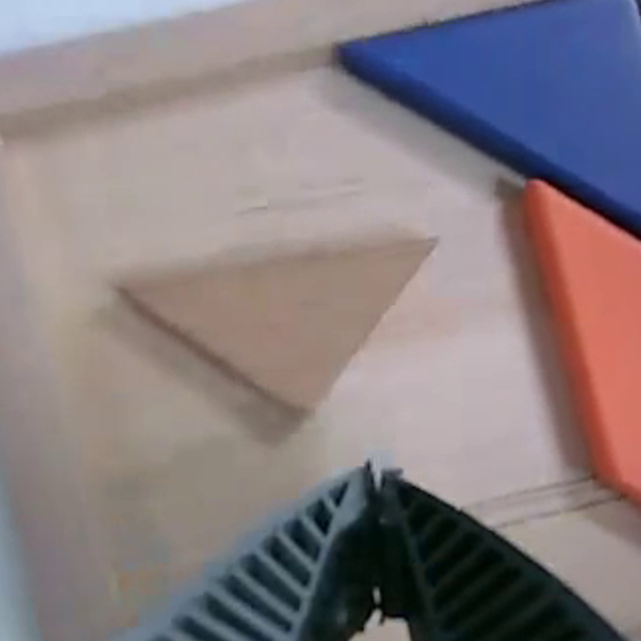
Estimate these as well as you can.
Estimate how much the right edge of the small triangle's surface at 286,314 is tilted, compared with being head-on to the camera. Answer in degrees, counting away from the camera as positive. -3
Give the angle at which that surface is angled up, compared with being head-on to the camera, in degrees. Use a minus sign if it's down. 5
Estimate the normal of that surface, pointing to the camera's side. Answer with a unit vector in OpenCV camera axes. [-0.01, -0.08, -1.00]
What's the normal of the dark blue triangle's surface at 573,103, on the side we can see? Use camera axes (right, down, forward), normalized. [-0.01, -0.11, -0.99]
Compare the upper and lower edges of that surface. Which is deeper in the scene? upper
